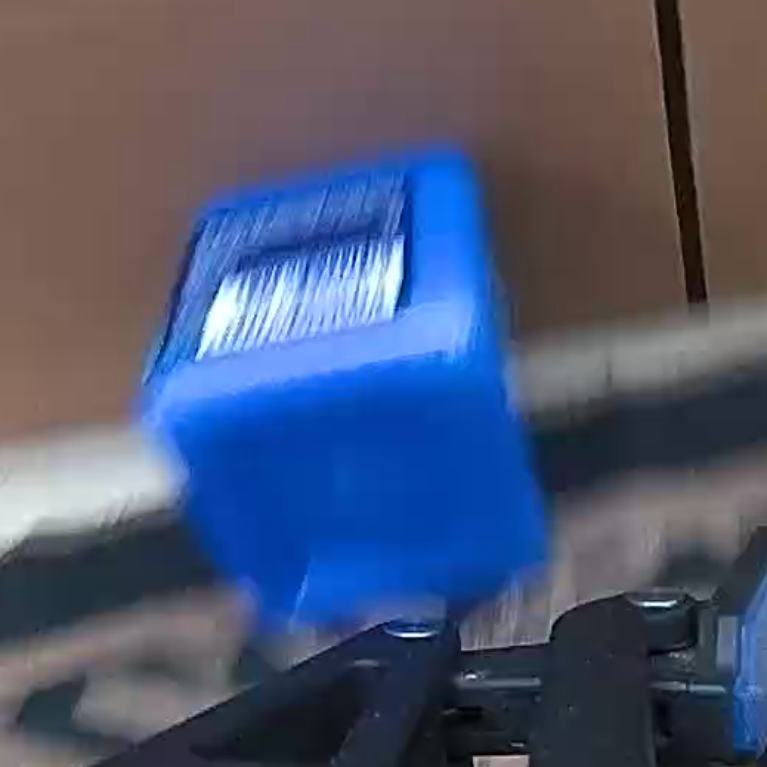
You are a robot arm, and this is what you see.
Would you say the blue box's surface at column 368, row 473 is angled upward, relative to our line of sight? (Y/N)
N
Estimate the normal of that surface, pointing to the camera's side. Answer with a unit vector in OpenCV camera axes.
(0.01, 0.64, -0.77)
